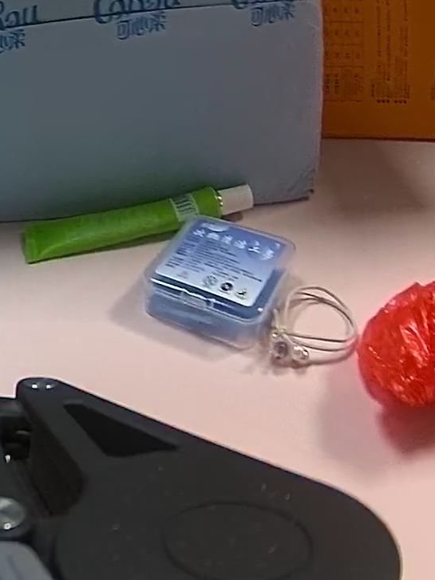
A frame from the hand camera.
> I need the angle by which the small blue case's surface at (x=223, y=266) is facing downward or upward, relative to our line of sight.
Up by 52°.
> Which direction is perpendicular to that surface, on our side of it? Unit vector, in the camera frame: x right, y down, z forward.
[0.06, -0.76, -0.64]
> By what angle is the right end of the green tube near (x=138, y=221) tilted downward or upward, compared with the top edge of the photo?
Up by 15°.
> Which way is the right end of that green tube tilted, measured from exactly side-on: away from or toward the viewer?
Away.
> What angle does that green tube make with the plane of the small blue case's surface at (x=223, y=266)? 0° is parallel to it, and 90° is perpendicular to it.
5°.
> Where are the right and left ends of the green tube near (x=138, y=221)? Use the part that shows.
(x=250, y=189) and (x=23, y=249)
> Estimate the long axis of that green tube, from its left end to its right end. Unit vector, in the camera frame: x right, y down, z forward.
[0.94, -0.23, 0.24]
